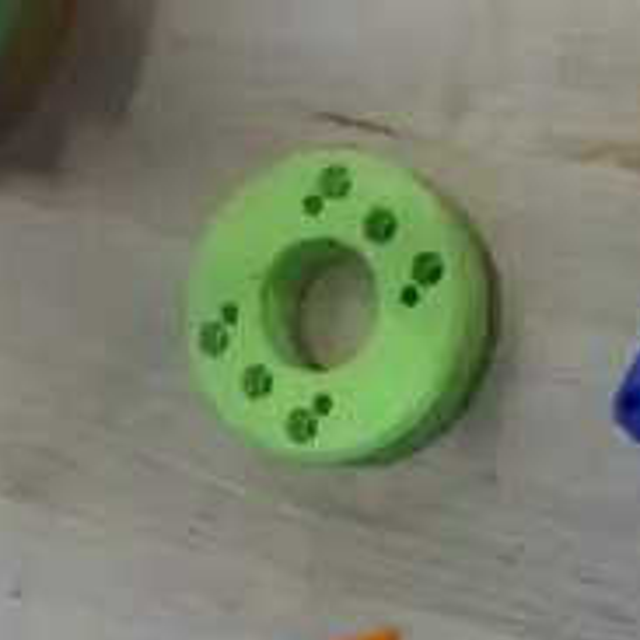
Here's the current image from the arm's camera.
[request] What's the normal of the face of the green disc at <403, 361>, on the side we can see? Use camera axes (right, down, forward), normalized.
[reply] x=-0.49, y=-0.19, z=-0.85
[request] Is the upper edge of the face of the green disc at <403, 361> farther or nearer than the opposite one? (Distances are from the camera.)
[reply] farther
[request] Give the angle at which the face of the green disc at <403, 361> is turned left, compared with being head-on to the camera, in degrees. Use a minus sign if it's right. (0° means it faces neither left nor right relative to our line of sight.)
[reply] 26
